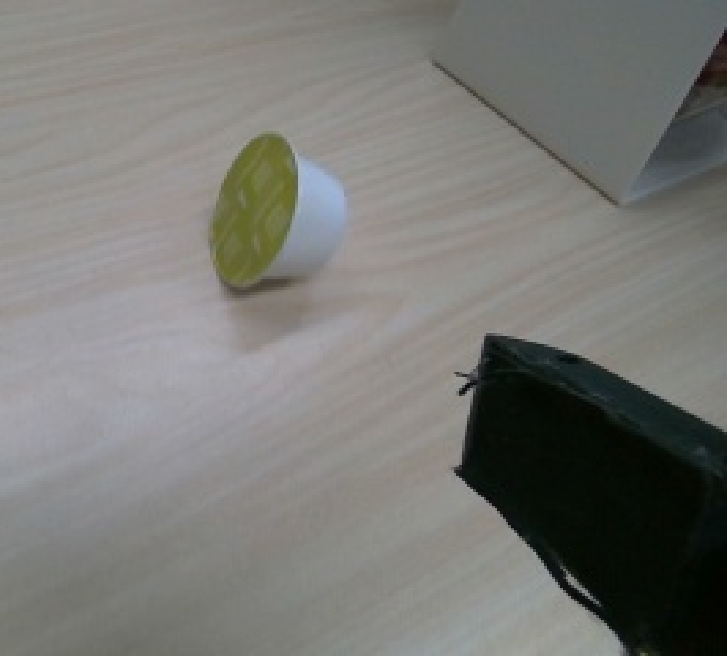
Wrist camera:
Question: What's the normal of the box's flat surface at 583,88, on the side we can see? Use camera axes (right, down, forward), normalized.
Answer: [-0.72, 0.31, -0.62]

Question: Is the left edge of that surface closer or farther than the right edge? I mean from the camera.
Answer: farther

